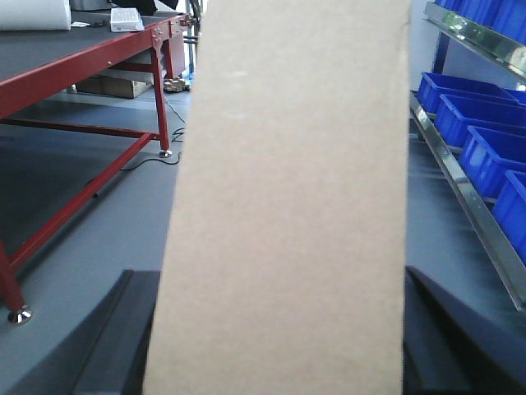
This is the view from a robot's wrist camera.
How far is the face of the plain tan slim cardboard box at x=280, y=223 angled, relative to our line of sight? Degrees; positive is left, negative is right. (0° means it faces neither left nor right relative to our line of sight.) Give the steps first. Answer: Normal (right, down, forward): [-0.04, -0.14, -0.99]
Result: 0
